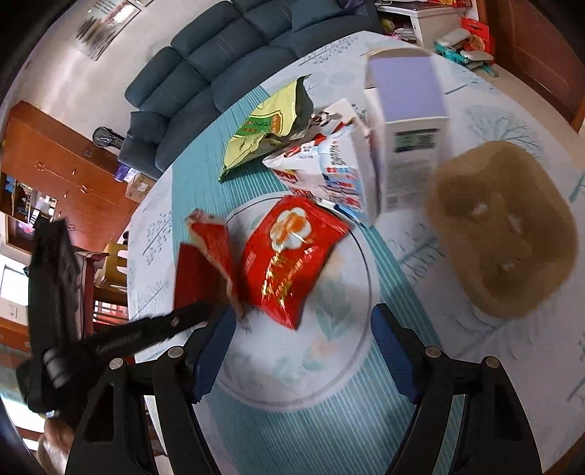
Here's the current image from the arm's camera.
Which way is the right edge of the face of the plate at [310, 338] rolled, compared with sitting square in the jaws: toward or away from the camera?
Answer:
toward
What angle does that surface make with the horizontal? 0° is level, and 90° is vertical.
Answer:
0 degrees
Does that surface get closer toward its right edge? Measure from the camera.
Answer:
yes
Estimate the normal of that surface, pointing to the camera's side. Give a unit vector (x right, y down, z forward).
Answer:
x=-0.47, y=-0.32, z=-0.82
